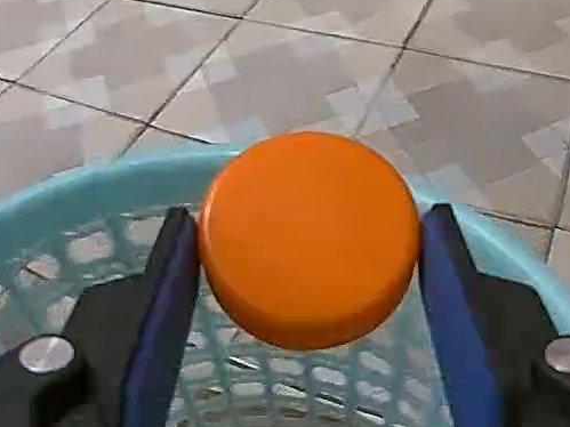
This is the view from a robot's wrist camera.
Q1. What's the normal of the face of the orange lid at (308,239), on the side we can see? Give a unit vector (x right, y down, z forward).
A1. x=-0.04, y=-0.39, z=-0.92

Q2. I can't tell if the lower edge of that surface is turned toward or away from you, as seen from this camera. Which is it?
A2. Toward.

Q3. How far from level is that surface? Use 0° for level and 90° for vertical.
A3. 19°.

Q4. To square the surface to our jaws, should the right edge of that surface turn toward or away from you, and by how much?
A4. Turn it away from me by 1°.

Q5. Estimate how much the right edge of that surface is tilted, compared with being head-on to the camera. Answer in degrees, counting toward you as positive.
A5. 1

